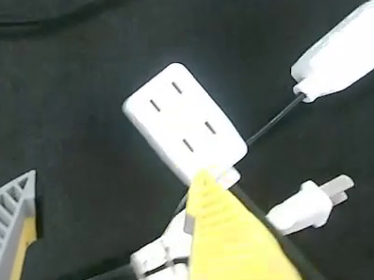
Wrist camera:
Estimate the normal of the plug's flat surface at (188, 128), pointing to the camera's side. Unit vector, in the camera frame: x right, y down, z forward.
[0.27, -0.03, -0.96]
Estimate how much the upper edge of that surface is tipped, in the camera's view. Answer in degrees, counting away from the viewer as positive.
3
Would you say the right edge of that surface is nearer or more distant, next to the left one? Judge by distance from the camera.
more distant
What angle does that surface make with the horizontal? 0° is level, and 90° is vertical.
5°
